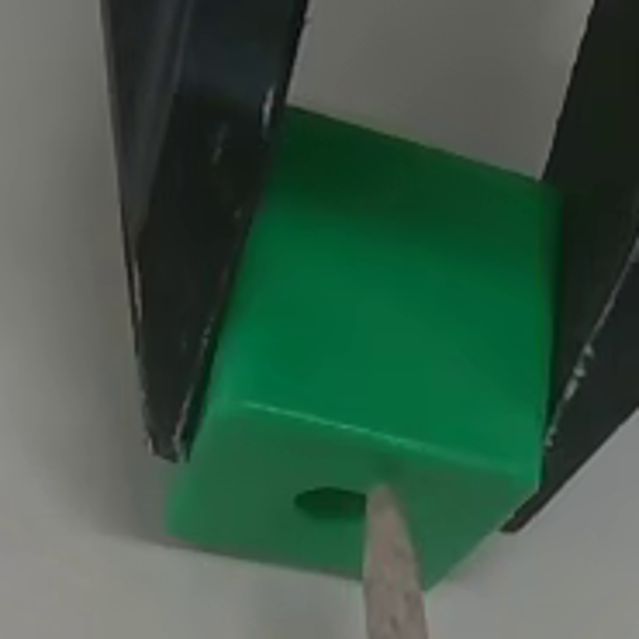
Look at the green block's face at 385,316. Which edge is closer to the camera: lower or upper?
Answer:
Lower
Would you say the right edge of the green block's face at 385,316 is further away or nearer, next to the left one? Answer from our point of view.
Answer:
Further away
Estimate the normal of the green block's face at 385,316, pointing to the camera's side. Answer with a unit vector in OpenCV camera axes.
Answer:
(0.28, -0.47, -0.84)
